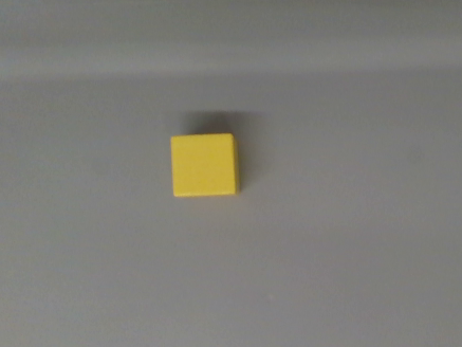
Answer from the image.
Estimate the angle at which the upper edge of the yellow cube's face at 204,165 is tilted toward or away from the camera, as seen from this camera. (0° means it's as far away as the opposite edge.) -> 3° away from the camera.
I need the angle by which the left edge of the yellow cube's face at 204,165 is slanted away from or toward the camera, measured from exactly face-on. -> 7° away from the camera.
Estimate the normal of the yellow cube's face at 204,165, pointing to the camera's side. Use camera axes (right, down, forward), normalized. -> x=-0.08, y=-0.04, z=-1.00
